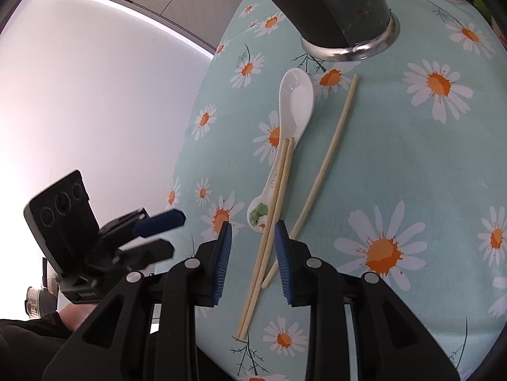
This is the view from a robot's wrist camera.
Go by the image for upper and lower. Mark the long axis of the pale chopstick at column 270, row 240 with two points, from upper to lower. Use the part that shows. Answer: column 292, row 137 and column 241, row 339
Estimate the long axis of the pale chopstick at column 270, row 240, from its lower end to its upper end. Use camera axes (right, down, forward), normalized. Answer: x=0.22, y=-0.98, z=0.01
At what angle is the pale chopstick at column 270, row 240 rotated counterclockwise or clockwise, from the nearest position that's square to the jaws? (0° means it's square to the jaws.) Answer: 13 degrees CW
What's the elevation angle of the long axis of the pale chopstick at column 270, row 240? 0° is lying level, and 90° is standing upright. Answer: 2 degrees
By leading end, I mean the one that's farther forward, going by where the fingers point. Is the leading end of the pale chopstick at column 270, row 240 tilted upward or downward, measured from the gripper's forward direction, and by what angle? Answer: 71 degrees up
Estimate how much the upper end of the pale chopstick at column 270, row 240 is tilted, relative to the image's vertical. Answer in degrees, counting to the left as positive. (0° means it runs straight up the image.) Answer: -14
